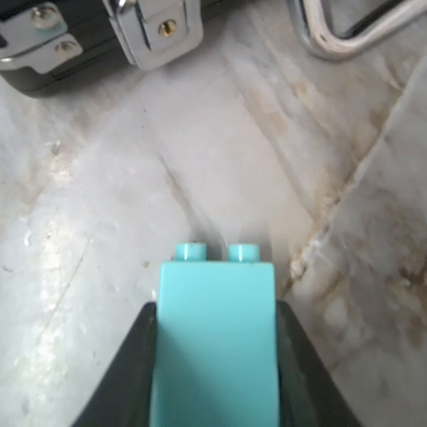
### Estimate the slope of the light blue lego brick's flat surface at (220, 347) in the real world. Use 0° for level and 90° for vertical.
2°

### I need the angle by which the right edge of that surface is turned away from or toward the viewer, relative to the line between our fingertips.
0°

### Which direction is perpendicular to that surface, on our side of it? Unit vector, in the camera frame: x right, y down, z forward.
x=-0.01, y=-0.08, z=-1.00

